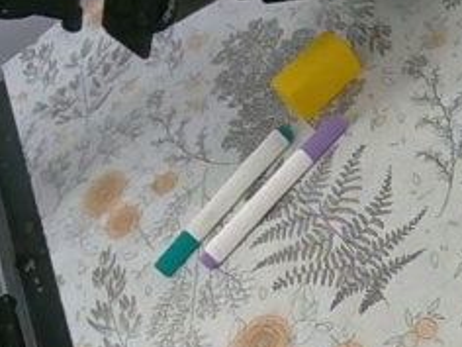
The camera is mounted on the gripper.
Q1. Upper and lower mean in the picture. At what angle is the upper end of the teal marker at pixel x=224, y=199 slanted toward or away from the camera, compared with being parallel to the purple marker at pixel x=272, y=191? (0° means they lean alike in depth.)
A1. Away from the camera by 4 degrees.

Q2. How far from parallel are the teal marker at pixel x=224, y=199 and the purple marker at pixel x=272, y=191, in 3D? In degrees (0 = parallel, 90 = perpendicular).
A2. 5 degrees.

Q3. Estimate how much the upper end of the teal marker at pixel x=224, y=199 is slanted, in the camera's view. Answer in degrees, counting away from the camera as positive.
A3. 7

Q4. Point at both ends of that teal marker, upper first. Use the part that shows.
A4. x=289, y=127 and x=160, y=272

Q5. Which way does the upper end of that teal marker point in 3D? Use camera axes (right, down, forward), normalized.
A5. [0.66, -0.73, 0.15]

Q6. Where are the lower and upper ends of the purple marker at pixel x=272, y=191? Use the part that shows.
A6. x=202, y=264 and x=343, y=118

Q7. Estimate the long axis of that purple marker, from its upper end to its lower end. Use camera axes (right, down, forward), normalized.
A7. [-0.70, 0.71, -0.08]

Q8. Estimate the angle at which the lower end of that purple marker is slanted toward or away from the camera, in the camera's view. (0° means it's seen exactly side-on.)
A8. Toward the camera by 5 degrees.

